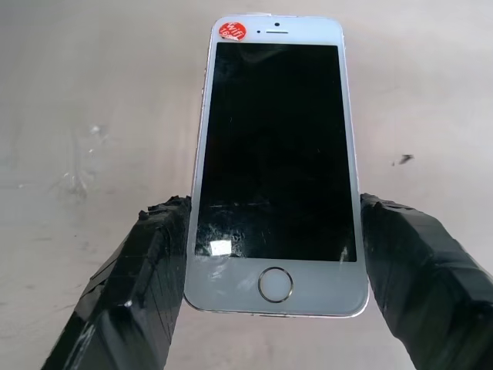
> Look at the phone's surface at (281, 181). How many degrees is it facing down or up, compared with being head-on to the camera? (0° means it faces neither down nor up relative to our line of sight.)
23 degrees up
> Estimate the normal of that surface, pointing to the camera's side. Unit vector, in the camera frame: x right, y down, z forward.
x=-0.01, y=-0.37, z=-0.93
